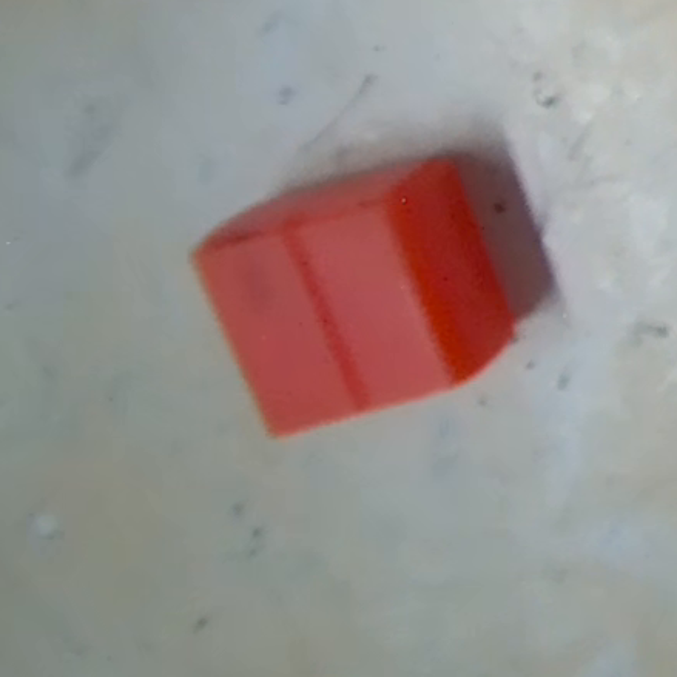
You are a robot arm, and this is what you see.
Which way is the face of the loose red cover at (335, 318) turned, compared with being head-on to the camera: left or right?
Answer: left
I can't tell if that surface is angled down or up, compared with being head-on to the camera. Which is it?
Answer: down
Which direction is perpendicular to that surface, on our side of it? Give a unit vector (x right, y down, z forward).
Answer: x=-0.51, y=0.45, z=-0.74
